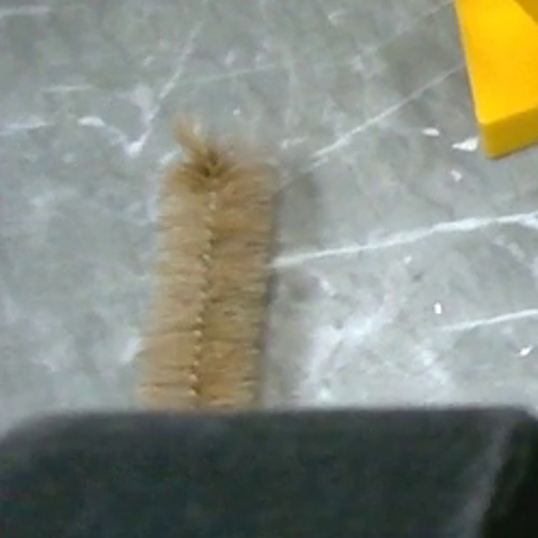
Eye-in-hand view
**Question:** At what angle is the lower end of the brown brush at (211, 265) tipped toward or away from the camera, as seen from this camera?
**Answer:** Toward the camera by 9°

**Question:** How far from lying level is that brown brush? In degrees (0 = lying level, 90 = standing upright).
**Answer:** 5°

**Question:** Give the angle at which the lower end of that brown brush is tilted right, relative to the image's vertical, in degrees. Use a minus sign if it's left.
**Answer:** -7

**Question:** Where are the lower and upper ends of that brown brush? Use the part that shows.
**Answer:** (193, 411) and (228, 125)

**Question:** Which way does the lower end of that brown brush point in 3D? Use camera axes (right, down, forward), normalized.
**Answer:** (-0.05, 0.99, -0.15)

